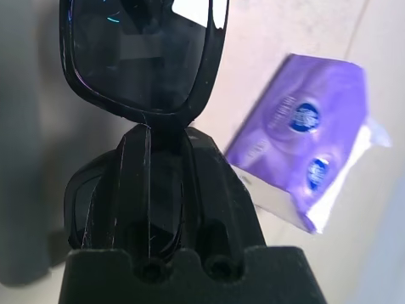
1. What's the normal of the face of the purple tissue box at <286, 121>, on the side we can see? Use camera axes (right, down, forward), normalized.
[-0.35, -0.44, -0.83]
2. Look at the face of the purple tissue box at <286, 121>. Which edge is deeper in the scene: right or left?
left
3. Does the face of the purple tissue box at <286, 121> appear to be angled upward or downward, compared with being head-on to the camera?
up
